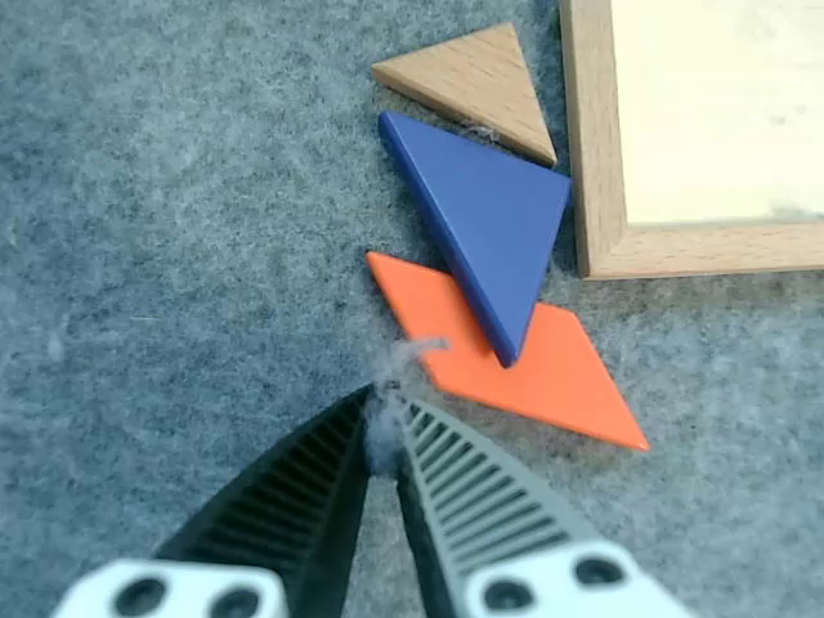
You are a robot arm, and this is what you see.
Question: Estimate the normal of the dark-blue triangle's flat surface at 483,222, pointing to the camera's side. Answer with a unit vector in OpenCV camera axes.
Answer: [0.10, -0.31, -0.94]

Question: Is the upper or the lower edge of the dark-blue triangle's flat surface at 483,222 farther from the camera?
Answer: The upper edge

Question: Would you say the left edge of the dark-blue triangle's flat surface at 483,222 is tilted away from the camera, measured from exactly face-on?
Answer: No

